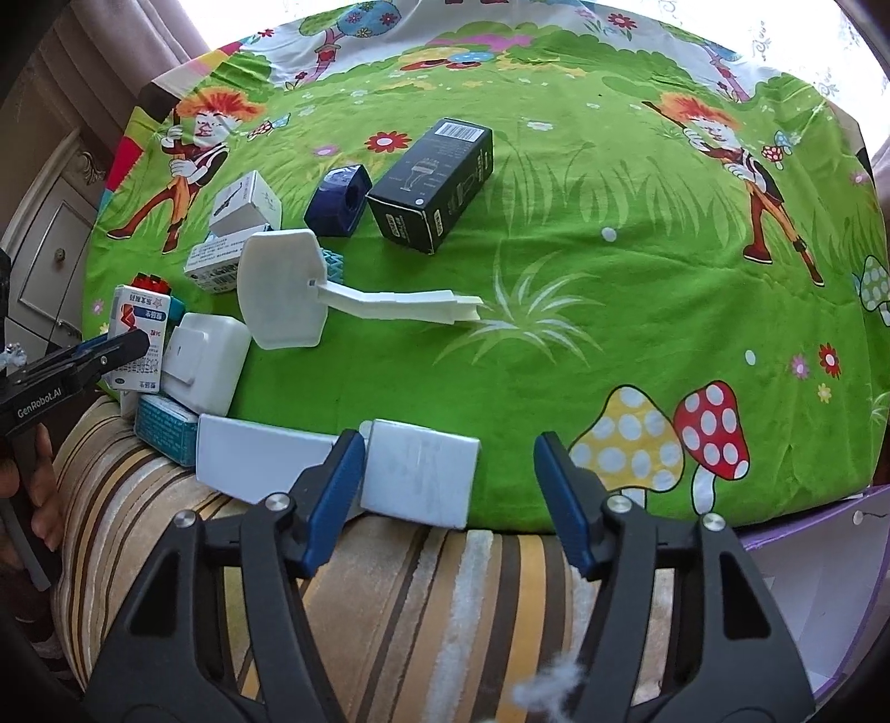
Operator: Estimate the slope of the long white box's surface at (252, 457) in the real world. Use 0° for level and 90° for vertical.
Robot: 4 degrees
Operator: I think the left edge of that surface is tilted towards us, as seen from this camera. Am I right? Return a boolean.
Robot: false
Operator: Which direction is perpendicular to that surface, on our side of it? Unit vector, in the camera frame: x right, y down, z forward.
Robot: x=-0.14, y=-0.24, z=-0.96
